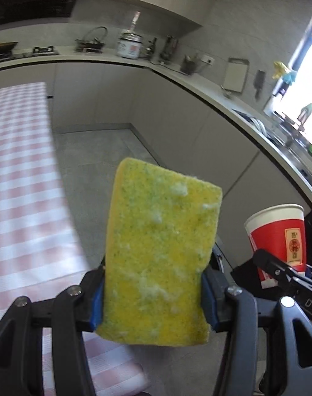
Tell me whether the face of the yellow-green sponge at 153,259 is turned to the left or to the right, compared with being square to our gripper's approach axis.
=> Right.
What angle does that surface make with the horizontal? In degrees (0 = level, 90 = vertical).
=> 27°.
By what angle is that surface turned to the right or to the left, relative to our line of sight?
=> Right by 15°.
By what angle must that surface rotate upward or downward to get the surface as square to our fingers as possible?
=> Turn it down by 28°.
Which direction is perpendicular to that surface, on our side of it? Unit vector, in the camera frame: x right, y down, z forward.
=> x=0.27, y=-0.25, z=-0.93
